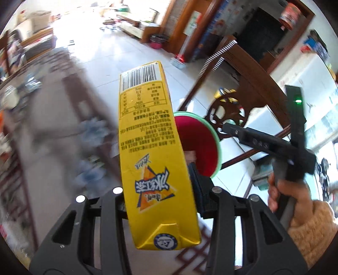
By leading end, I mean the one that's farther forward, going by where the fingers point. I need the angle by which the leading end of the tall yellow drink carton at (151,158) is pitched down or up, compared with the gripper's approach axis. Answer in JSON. {"direction": "up", "degrees": 52}
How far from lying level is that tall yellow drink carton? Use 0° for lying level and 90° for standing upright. 4°
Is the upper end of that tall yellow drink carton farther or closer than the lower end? farther
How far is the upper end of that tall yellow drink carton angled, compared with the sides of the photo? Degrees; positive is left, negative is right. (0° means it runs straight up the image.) 8
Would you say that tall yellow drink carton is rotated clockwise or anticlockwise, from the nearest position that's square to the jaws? anticlockwise
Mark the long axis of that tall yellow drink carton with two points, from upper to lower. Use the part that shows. (142,62) and (168,251)
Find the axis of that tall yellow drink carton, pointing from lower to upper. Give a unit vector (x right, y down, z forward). (-0.17, -0.92, 0.35)
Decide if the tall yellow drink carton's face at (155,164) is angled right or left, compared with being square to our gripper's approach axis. left
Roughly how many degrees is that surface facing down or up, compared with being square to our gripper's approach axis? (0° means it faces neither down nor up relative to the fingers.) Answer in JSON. {"direction": "up", "degrees": 37}
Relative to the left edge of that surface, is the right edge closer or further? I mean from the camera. closer
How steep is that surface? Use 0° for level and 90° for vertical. 27°
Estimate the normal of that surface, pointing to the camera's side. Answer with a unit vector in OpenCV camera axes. (-0.11, -0.33, -0.94)
